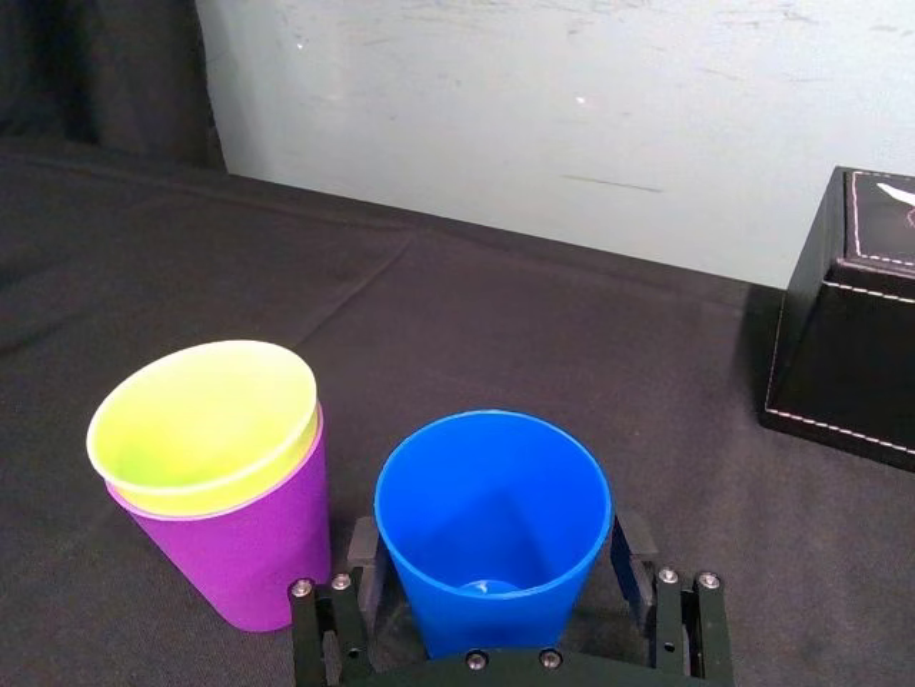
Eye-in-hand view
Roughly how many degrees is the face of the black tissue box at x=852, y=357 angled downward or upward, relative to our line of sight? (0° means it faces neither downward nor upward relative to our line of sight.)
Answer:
34 degrees down
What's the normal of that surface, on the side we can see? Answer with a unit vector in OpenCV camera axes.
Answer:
(-0.48, 0.54, -0.69)
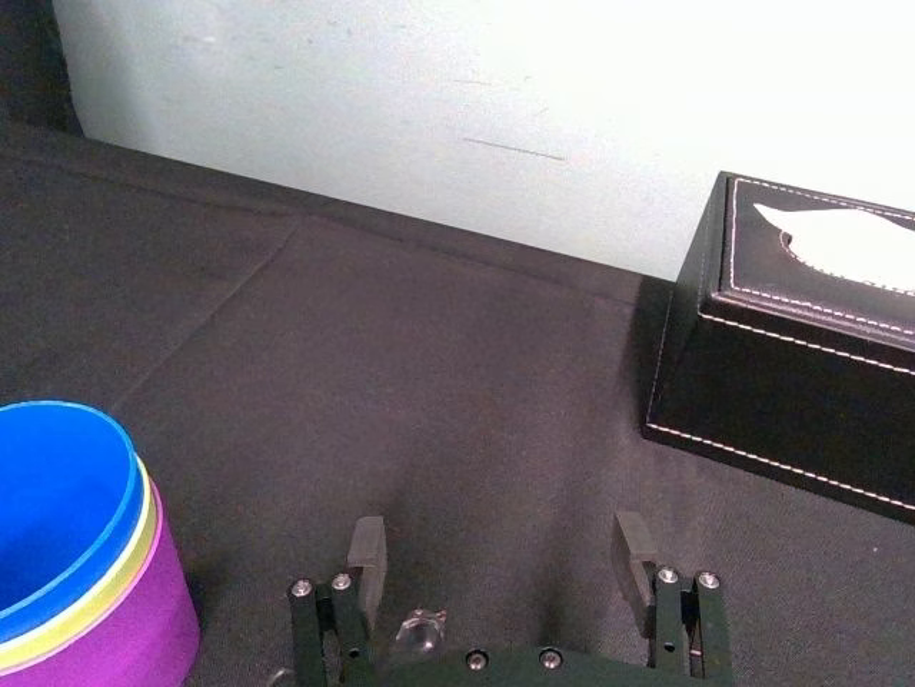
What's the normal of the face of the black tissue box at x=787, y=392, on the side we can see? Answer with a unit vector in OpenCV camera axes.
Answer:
(-0.36, 0.63, -0.69)
